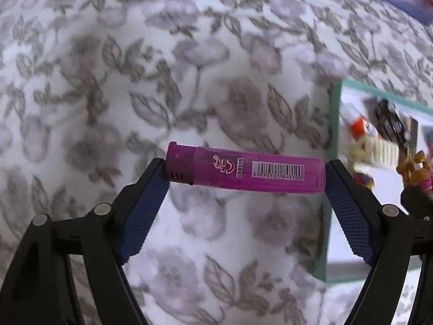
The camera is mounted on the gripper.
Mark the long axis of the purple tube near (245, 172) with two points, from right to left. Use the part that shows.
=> (325, 178) and (165, 160)
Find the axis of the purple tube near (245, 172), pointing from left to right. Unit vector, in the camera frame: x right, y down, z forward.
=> x=0.99, y=0.13, z=-0.07
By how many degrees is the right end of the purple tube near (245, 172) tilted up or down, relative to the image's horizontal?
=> 6 deg down.
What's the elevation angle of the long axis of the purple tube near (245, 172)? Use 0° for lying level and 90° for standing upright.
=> 7 deg.
